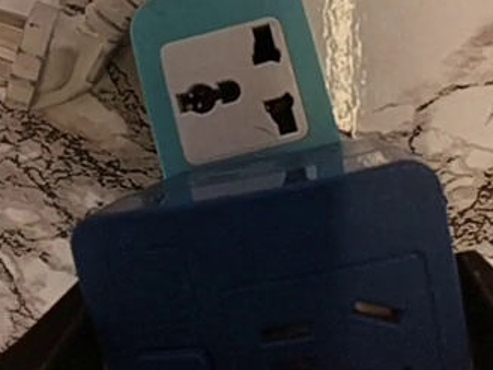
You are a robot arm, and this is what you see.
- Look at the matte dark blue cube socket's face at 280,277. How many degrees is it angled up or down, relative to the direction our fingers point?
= 34 degrees up
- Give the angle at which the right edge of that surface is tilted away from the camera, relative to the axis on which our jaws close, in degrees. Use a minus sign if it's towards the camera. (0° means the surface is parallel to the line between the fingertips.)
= 0
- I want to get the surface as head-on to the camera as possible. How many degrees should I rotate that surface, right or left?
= Turn it 1 degree right
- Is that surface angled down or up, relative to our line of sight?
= Down
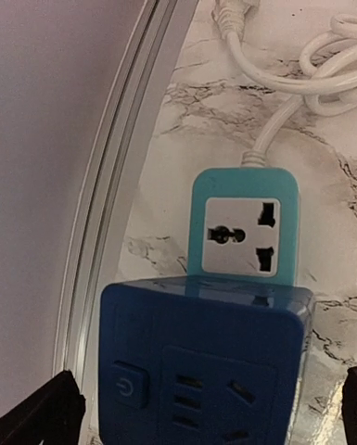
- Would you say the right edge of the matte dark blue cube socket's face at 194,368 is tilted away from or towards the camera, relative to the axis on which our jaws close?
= Towards
